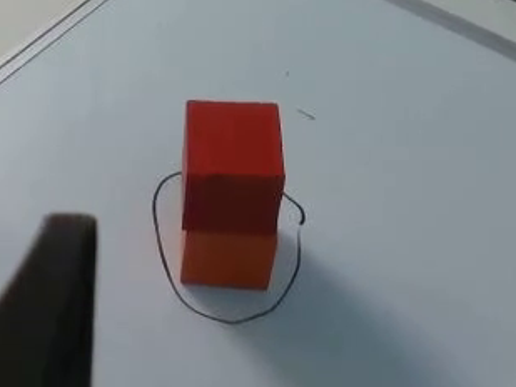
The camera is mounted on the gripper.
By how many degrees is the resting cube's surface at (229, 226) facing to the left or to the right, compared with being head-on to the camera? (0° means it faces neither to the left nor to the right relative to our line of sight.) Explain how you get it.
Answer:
Normal (right, down, forward): [-0.02, 0.78, -0.63]
Result: to the left by 4°
